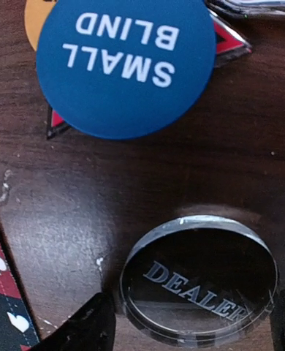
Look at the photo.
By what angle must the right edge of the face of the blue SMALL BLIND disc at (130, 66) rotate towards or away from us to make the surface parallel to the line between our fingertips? turn it 2° towards us
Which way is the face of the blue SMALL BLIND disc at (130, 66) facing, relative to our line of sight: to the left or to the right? left
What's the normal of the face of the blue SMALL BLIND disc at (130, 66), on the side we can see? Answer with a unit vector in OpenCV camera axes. (-0.15, 0.24, -0.96)
